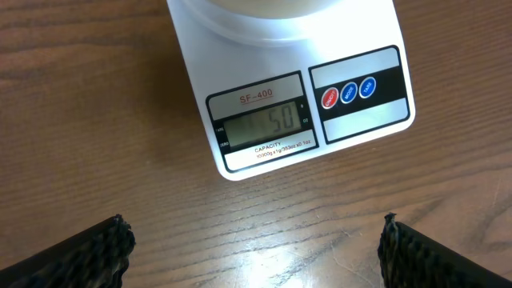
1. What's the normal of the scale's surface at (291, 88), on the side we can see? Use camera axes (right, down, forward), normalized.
x=0.12, y=0.10, z=-0.99
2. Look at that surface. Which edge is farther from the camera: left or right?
right
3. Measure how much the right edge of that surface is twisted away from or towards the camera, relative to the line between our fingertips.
away by 7 degrees
